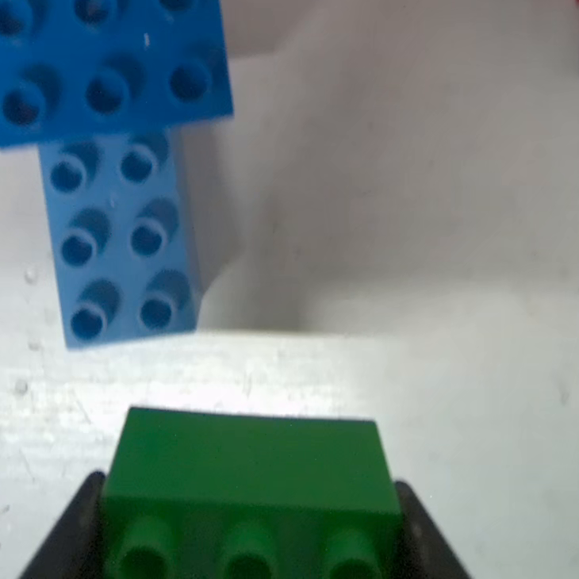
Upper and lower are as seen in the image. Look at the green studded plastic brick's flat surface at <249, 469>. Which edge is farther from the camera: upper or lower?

Upper.

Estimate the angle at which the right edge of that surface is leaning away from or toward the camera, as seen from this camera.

Away by 5 degrees.

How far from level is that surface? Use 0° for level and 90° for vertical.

84 degrees.

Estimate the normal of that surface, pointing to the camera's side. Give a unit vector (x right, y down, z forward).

(0.07, -0.90, -0.44)

